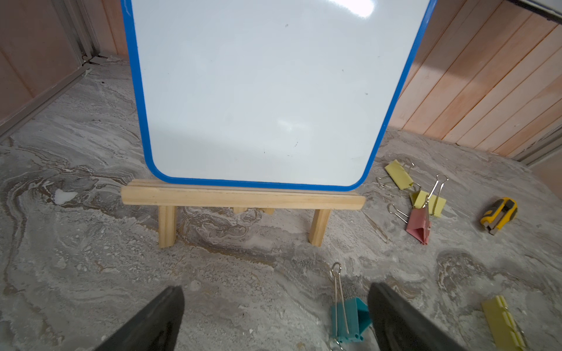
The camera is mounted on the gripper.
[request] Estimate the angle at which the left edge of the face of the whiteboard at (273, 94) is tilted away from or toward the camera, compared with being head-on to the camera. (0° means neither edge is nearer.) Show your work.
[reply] Normal (right, down, forward): [0.19, 0.46, -0.87]
Result: 9 degrees toward
